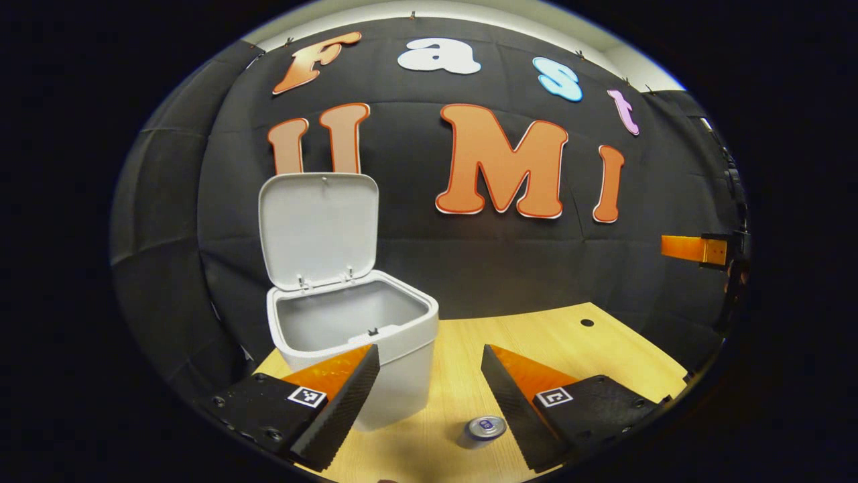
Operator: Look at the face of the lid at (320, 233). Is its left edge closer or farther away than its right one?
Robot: Closer.
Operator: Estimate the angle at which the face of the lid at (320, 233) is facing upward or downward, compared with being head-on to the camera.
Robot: Down by 13 deg.
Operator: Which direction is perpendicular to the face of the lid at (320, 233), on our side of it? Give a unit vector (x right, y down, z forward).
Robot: [0.71, 0.26, -0.66]
